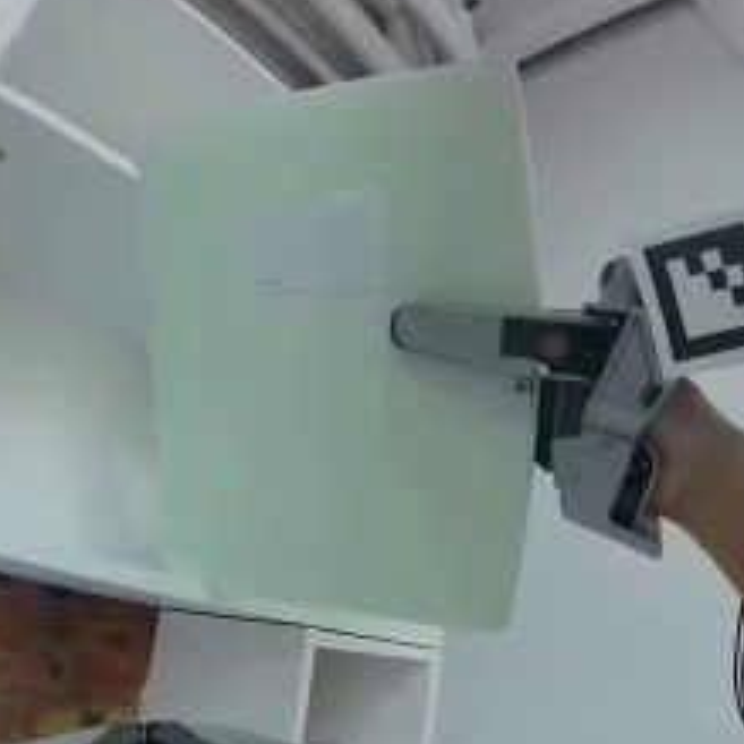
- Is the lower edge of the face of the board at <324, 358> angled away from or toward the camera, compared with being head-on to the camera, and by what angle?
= Away by 2 degrees
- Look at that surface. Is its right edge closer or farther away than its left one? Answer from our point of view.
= Closer
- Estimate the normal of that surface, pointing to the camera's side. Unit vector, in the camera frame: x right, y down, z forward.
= (-0.19, 0.05, -0.98)
